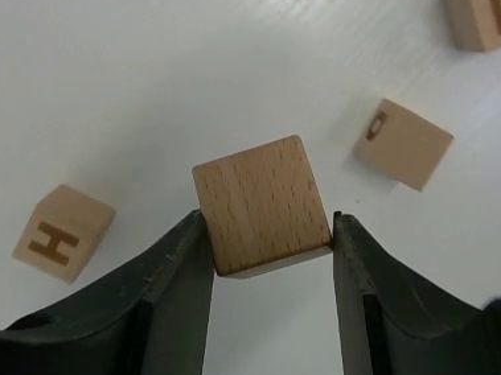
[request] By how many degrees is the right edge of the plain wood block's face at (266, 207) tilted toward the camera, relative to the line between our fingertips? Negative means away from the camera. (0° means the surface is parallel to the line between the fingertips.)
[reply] 1
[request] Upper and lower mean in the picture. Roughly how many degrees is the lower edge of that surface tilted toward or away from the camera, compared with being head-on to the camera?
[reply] 1° toward
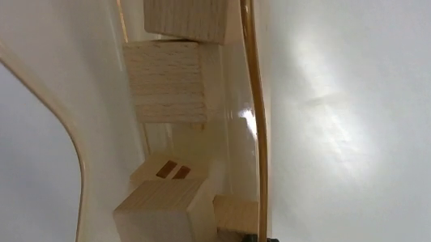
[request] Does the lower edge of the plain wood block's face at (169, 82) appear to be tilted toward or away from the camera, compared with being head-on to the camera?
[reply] away
